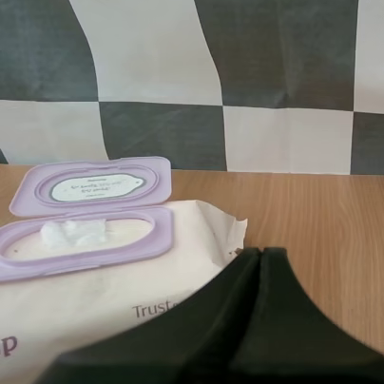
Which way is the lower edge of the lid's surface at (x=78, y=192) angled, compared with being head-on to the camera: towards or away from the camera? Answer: towards
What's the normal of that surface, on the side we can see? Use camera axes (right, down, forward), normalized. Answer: x=-0.01, y=-0.80, z=-0.61
